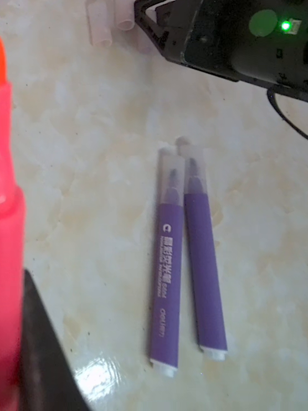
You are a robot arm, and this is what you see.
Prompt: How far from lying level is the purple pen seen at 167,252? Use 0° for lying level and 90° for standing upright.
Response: 1 degree

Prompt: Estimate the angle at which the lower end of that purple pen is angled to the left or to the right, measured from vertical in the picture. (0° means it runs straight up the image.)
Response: 2 degrees left

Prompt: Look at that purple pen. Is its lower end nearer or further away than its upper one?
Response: nearer

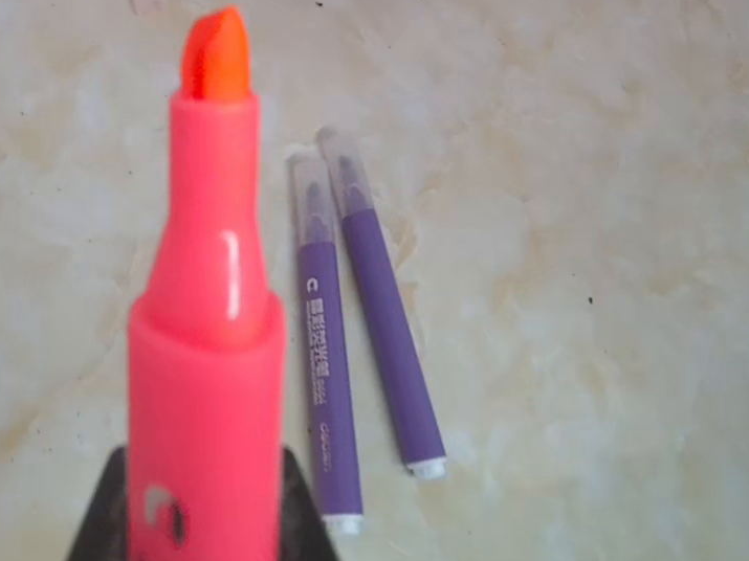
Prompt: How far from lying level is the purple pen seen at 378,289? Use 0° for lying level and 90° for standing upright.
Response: 0 degrees

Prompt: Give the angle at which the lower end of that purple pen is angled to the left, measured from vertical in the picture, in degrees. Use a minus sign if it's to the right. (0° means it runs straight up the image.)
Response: -15

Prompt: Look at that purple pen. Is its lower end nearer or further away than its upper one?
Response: nearer

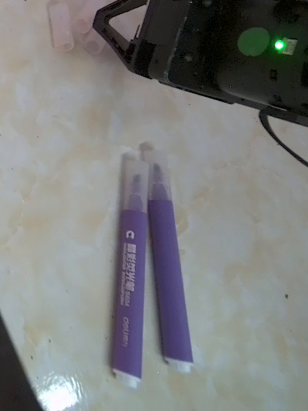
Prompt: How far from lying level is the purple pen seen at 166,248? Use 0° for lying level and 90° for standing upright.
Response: 1 degree

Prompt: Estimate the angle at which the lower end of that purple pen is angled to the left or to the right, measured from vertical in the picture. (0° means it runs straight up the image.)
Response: 6 degrees right

